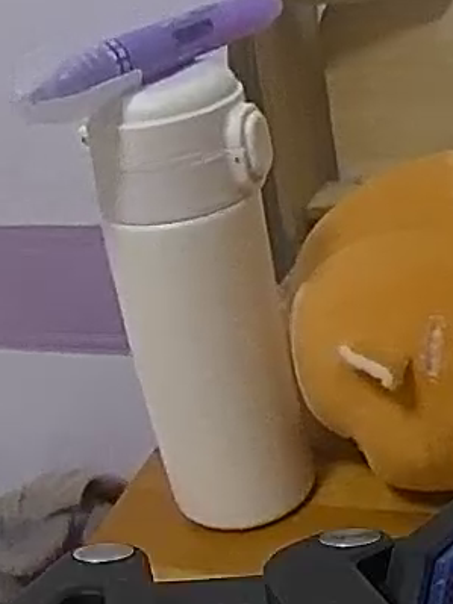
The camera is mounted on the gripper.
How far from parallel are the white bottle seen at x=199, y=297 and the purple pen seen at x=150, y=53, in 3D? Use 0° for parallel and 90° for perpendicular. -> 90°
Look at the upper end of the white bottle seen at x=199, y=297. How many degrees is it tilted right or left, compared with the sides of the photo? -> left by 12°
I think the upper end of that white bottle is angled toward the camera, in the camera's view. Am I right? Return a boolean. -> true
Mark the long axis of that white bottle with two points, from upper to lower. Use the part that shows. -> x=161, y=65 and x=255, y=525
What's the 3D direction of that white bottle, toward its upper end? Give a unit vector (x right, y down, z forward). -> x=-0.18, y=-0.89, z=-0.43
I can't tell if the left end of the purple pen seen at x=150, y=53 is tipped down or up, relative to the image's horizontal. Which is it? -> down
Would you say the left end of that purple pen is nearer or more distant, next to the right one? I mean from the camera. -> nearer
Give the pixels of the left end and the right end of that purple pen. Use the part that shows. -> x=22, y=109 and x=282, y=1
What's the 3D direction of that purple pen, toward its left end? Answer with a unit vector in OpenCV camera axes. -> x=-0.63, y=0.44, z=-0.64
